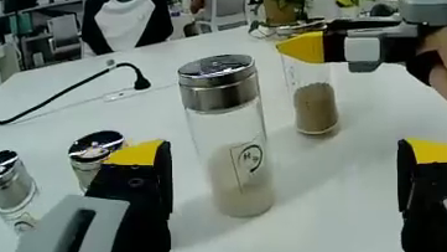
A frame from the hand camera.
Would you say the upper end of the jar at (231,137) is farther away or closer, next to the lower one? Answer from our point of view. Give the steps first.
Ends: upper (219,55); lower (247,216)
Axis, lower to upper (right, down, forward): x=-0.13, y=-0.90, z=-0.42
Result: Closer
